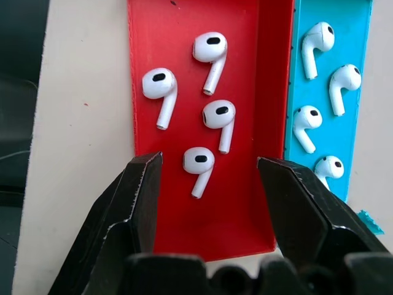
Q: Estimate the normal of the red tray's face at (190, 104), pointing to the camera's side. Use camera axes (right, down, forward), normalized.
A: (0.20, 0.18, -0.96)
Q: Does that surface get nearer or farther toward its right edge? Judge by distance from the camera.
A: farther
